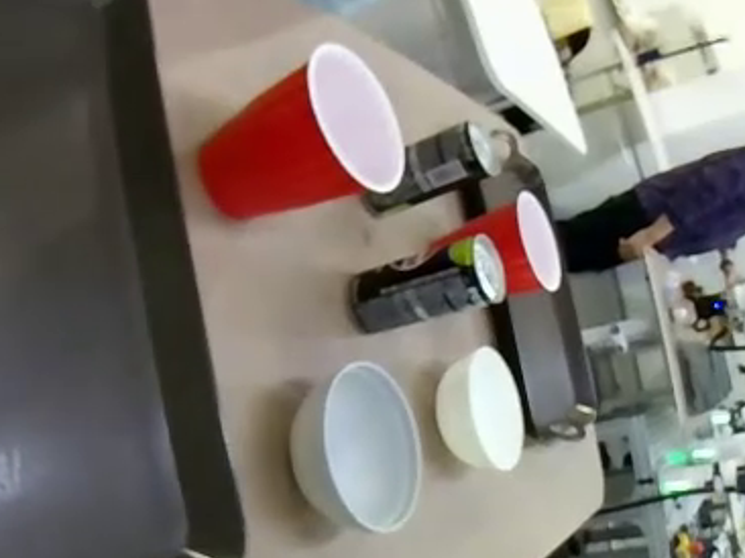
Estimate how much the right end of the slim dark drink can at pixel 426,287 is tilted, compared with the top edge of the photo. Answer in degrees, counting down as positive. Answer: -14
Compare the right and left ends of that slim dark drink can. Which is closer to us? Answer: right
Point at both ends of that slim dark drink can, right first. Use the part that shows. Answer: 502,268 and 350,306
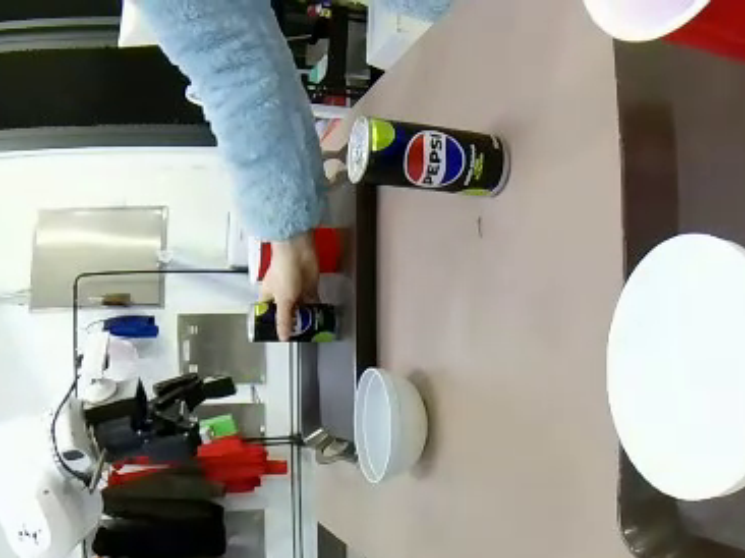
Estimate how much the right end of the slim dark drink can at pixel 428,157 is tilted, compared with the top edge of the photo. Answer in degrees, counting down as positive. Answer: 9
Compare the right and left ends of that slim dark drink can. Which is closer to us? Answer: left
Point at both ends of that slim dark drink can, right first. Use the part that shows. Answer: 507,171 and 348,147
